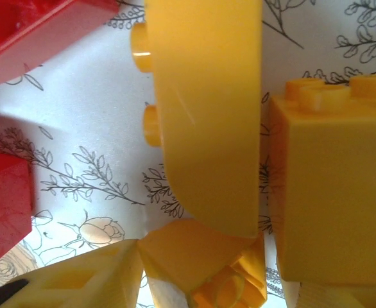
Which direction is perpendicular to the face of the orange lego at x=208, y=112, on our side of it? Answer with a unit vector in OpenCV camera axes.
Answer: x=-0.19, y=0.37, z=-0.91
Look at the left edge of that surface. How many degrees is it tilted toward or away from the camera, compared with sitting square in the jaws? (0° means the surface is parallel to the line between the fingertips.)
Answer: 7 degrees away from the camera
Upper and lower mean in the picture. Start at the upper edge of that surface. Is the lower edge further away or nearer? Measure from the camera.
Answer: further away
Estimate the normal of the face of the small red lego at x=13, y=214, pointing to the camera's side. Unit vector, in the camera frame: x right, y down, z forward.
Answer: x=0.97, y=0.22, z=-0.08
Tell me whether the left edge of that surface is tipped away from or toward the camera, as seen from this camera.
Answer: toward the camera
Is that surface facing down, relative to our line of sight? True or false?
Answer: true
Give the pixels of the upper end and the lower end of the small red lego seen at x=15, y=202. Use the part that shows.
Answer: x=14, y=154 and x=16, y=253
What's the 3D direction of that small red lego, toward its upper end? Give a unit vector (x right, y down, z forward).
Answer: x=0.16, y=-0.95, z=-0.26
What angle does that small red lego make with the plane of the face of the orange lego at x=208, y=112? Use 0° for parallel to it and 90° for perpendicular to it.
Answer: 8 degrees
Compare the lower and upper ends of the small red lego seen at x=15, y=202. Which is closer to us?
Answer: the upper end
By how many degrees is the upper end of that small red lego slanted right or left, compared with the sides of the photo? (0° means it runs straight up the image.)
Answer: 1 degree left
